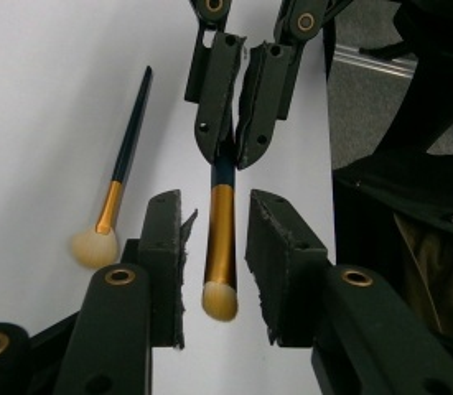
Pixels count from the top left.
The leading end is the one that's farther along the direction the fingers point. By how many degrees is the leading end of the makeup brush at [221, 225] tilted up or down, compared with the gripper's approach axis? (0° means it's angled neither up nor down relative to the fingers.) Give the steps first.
Ends: upper [224, 134]; lower [219, 320]
Axis, lower to upper (right, down, forward): x=0.01, y=-0.72, z=0.69
Fingers: x=-0.11, y=-0.30, z=0.95
Result: 29° up
